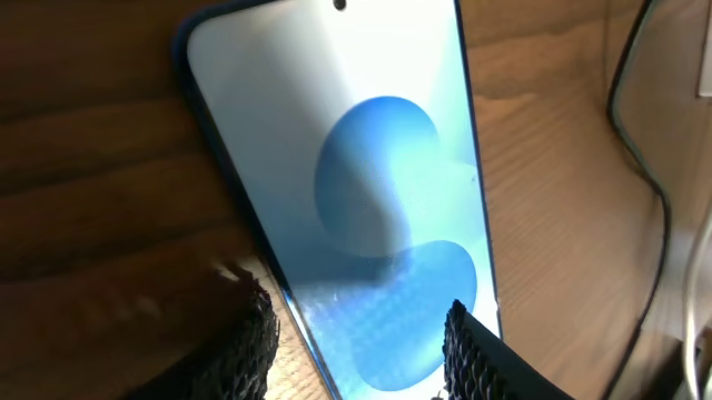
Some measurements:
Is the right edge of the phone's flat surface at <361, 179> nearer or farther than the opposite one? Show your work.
Normal (right, down, forward): (0.55, 0.22, -0.80)
Result: Farther.

